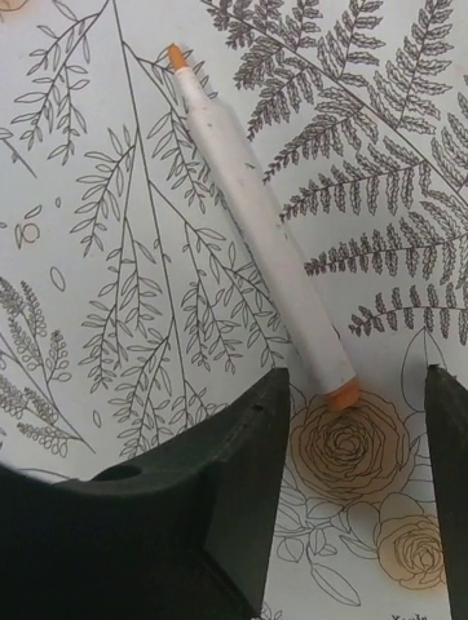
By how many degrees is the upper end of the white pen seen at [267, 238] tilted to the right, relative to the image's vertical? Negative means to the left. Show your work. Ends: upper [174, 44]; lower [348, 406]
Result: -26
